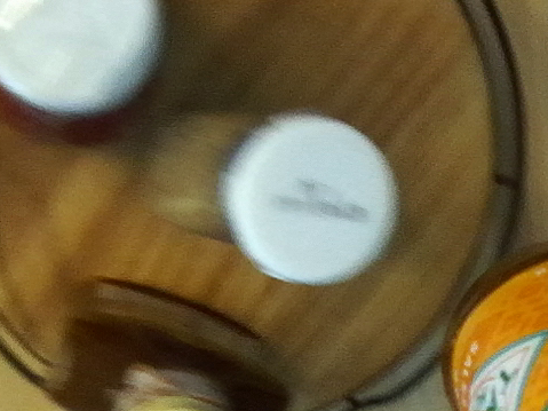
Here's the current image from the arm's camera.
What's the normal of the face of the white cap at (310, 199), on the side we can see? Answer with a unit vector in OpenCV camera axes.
x=0.11, y=0.04, z=-0.99
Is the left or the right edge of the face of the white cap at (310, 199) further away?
Right
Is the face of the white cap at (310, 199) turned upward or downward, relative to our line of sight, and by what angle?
2° down
